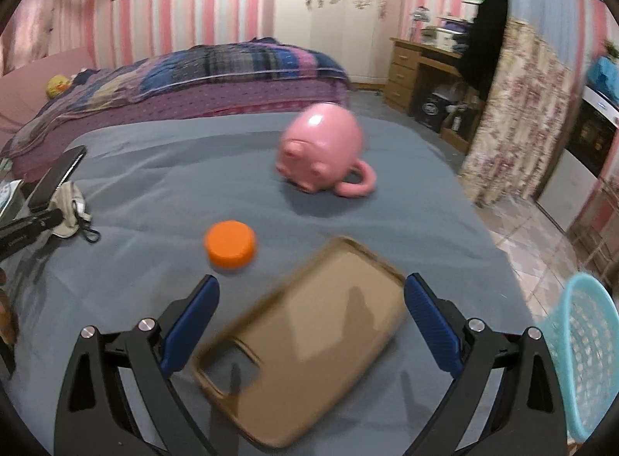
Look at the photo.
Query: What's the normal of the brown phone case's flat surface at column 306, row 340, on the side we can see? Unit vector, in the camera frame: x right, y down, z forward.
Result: (0.05, -0.66, -0.75)
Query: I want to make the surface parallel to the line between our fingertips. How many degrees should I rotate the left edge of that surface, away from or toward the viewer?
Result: turn it away from the viewer by 3 degrees
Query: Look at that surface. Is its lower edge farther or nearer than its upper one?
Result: nearer
